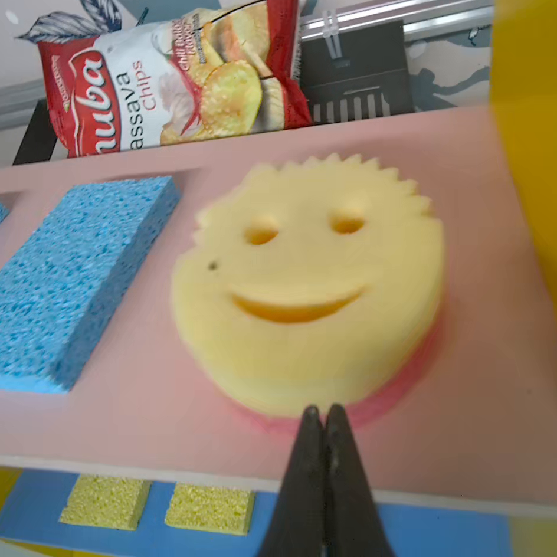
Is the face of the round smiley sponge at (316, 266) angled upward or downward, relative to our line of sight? upward
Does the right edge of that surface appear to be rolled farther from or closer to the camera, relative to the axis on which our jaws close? closer to the camera
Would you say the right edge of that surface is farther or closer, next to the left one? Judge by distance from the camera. closer
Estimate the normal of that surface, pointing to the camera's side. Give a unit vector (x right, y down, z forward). x=-0.28, y=-0.57, z=-0.77
